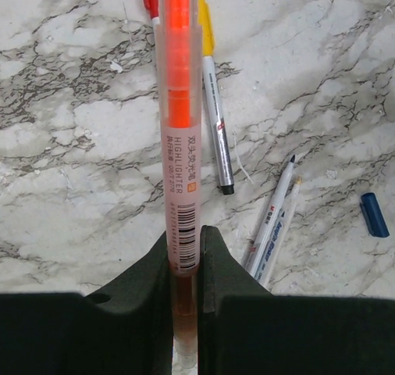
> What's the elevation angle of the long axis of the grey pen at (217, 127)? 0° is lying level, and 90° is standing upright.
0°.
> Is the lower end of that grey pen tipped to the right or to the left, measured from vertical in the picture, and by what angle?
To the right by 9°.
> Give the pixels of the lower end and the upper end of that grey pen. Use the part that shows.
(228, 194) and (206, 55)
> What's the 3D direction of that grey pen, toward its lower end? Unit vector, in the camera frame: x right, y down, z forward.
(0.17, 0.98, 0.10)
